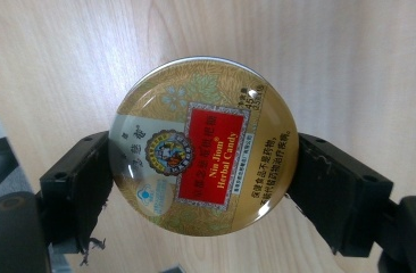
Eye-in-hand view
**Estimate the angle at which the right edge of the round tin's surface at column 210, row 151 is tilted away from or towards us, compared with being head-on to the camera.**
4° away

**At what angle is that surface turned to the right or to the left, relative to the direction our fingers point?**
4° left

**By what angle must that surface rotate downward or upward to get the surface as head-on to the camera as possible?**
turn it 18° up

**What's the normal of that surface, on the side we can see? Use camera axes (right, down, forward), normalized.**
x=0.06, y=0.26, z=-0.96

